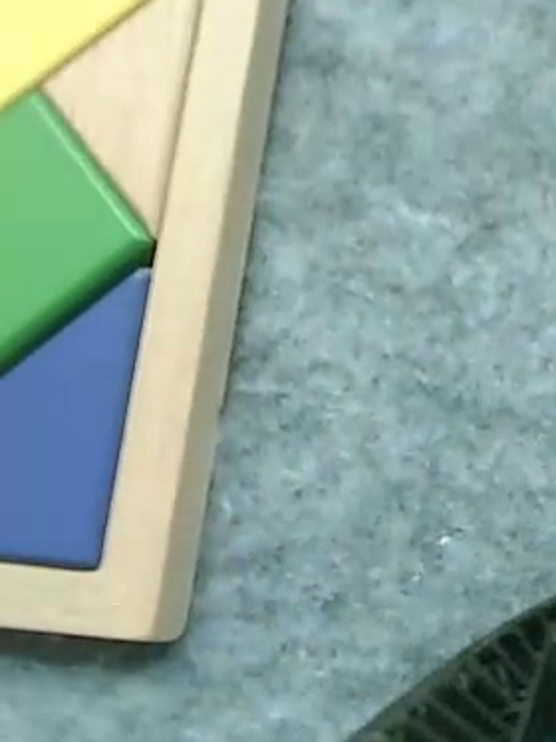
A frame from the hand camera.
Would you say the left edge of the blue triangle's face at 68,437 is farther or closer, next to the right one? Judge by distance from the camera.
Farther
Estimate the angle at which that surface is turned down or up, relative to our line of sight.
10° up
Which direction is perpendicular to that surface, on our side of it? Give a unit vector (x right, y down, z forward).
[-0.42, -0.21, -0.88]
